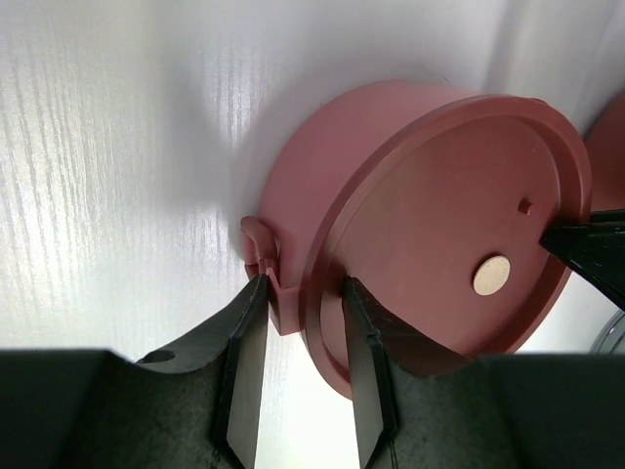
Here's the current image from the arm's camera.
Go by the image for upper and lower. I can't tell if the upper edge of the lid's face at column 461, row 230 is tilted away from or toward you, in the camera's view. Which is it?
Toward.
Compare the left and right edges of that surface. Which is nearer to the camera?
Left.
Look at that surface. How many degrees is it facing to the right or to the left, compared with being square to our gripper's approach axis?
25 deg right.
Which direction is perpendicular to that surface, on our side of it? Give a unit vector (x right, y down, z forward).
(0.39, 0.38, -0.84)
